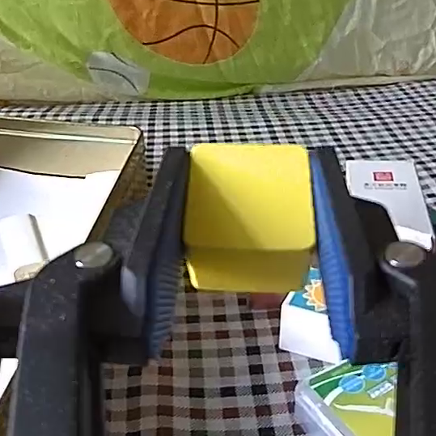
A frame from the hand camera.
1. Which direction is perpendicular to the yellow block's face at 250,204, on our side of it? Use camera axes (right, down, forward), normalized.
x=-0.10, y=-0.46, z=-0.88
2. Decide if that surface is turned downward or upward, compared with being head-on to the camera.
up
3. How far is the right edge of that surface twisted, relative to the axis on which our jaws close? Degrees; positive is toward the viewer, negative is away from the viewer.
4
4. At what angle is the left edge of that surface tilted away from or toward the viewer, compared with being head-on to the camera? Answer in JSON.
{"direction": "away", "degrees": 3}
